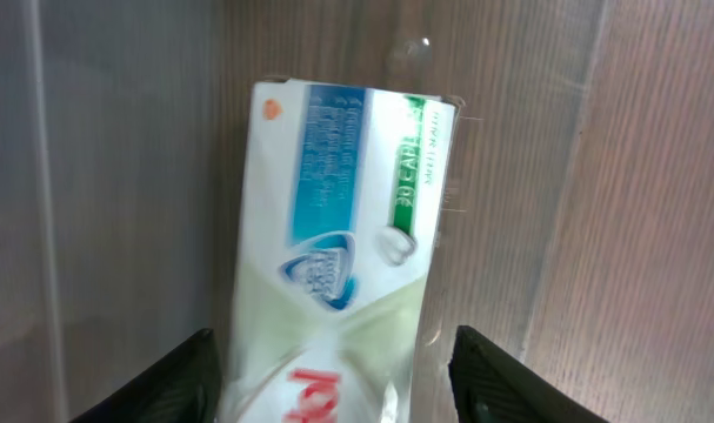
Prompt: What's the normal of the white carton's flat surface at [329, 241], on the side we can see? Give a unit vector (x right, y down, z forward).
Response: [0.02, 0.19, -0.98]

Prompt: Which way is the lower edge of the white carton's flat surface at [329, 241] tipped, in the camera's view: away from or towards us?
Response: away

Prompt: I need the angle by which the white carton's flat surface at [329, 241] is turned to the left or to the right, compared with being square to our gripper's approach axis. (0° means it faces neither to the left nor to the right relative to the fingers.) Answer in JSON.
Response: {"direction": "left", "degrees": 2}

